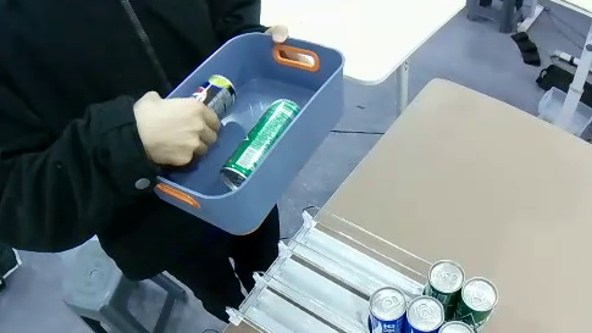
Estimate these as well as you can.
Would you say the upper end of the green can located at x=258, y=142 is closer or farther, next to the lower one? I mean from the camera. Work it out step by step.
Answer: Ends: upper x=291, y=100; lower x=225, y=184
Axis, lower to upper (right, down, forward): (0.50, -0.71, 0.50)
Result: farther
